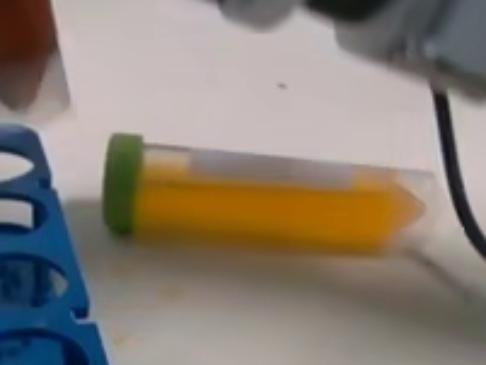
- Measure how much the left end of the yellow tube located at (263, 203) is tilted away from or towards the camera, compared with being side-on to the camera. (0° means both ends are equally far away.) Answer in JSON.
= {"direction": "towards", "degrees": 6}
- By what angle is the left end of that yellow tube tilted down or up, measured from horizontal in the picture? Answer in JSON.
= {"direction": "up", "degrees": 5}
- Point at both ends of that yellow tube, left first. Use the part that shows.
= (103, 190) and (427, 218)
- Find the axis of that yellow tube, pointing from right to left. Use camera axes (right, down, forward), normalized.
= x=-0.99, y=-0.09, z=-0.09
